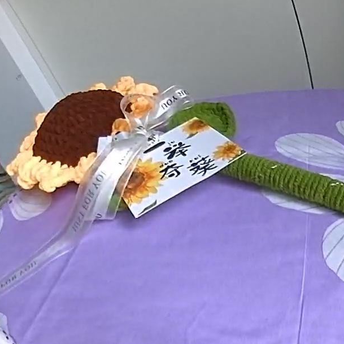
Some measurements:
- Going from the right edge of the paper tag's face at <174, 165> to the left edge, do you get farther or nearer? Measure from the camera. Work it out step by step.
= Normal (right, down, forward): (-0.31, -0.73, -0.61)
Result: farther
